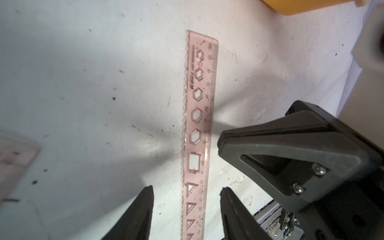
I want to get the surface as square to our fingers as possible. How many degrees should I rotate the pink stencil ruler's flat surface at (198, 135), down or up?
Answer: Turn it down by 12 deg.
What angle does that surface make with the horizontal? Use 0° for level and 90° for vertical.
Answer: 0 deg.
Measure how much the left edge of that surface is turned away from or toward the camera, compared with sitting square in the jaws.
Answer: Toward the camera by 35 deg.
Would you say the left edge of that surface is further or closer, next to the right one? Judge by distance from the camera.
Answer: Closer.
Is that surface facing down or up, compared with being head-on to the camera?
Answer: Down.
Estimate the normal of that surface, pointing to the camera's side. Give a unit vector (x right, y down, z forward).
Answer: (0.59, 0.22, -0.78)
